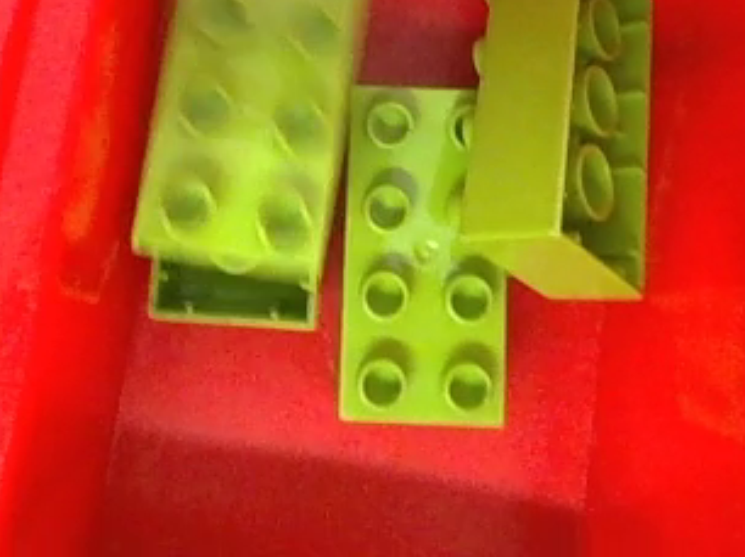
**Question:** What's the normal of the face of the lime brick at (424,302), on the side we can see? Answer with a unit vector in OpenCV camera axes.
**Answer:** (0.04, 0.18, -0.98)

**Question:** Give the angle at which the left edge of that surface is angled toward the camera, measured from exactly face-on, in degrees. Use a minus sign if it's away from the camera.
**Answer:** 5

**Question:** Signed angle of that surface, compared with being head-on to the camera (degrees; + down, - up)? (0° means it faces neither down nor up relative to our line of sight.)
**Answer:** 11

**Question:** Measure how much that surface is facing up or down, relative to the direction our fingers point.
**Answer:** 34° up

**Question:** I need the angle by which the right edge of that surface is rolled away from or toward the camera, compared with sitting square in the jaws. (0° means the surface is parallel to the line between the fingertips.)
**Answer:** 1° toward the camera

